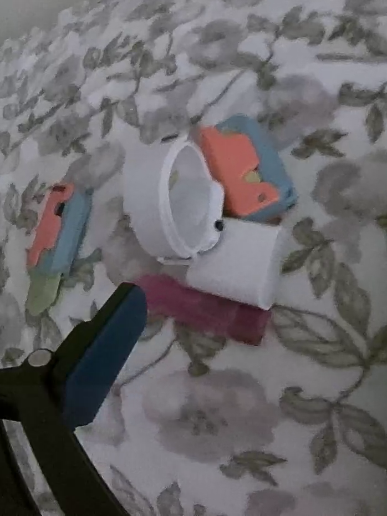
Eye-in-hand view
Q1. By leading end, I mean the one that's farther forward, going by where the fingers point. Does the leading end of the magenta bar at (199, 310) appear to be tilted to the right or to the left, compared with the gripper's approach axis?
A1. To the left

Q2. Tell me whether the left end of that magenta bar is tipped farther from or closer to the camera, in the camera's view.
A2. Farther from the camera

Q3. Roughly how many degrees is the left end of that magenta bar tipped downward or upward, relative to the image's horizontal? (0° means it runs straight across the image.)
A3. 20° upward

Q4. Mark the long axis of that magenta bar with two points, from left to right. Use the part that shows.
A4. (133, 284) and (265, 332)

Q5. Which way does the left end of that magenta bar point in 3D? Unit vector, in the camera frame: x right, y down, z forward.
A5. [-0.83, -0.25, 0.50]

